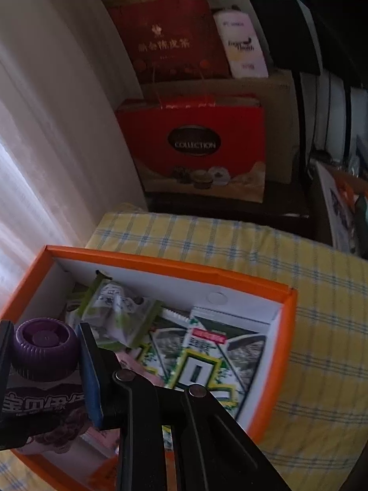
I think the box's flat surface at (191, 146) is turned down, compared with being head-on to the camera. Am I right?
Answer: Yes
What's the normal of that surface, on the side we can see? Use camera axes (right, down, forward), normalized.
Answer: [-0.21, 0.77, -0.60]
